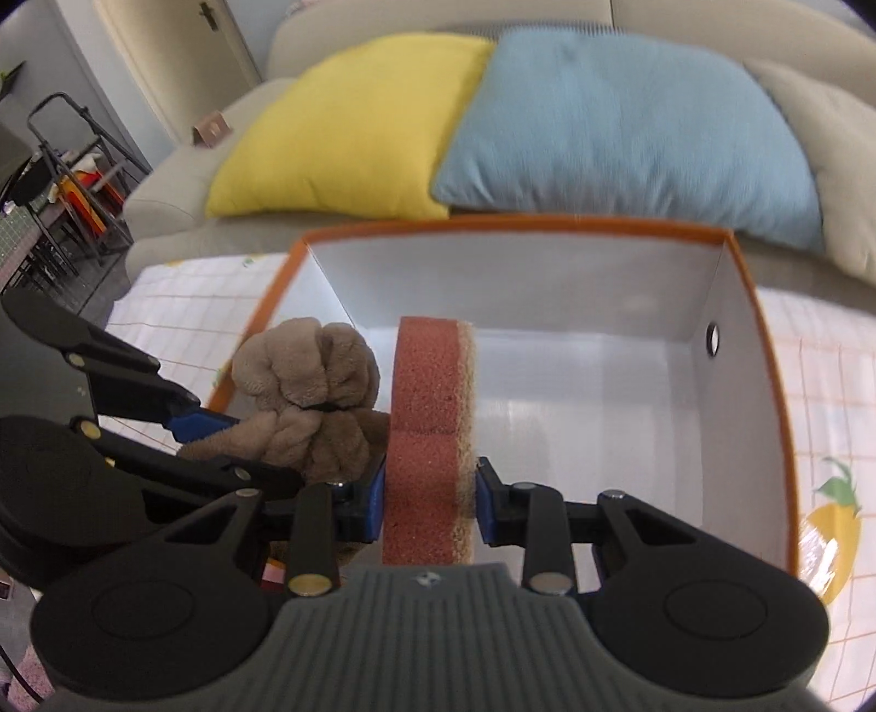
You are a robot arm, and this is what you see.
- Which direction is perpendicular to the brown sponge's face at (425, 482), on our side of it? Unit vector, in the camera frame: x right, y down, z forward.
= x=-0.02, y=-0.37, z=-0.93
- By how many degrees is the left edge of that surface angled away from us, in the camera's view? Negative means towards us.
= 3
